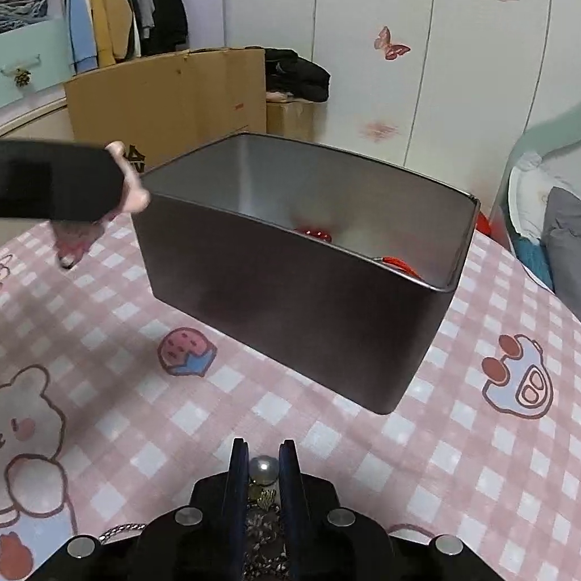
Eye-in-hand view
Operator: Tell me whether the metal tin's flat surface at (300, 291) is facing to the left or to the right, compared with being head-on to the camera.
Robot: left
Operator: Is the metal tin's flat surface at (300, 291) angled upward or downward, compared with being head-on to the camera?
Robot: down
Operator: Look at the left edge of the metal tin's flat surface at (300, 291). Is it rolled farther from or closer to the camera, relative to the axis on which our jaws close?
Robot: farther
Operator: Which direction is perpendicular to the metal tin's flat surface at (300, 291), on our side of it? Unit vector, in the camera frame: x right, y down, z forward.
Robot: (-0.51, 0.54, -0.67)
